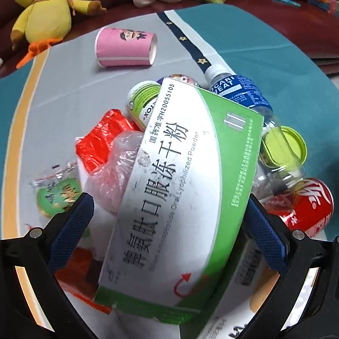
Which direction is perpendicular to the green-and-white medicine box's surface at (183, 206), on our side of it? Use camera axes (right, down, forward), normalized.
[0.09, -0.05, -0.99]
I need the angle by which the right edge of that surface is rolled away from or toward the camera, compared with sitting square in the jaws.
away by 3 degrees
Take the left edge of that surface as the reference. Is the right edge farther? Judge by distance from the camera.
yes
